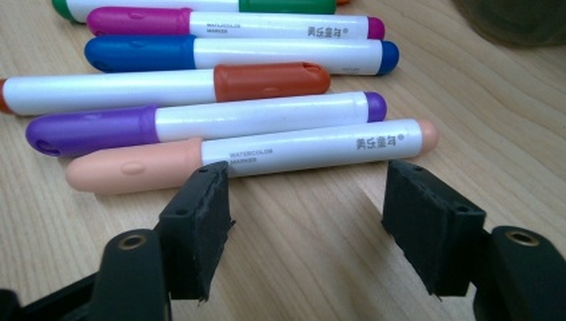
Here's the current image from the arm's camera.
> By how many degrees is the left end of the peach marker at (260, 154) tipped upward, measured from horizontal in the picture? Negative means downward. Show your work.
Ends: left (66, 176); right (438, 133)
Result: -7
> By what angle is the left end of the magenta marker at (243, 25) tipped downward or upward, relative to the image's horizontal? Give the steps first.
Ends: left (87, 23); right (383, 28)
Result: 1° up
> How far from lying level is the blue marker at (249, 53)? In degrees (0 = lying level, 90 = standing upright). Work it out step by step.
Ends: right (398, 56); left (83, 51)
Axis, left to right (right, down, forward): x=1.00, y=0.00, z=0.06
Up: x=0.03, y=-0.42, z=-0.91
Result: 1°
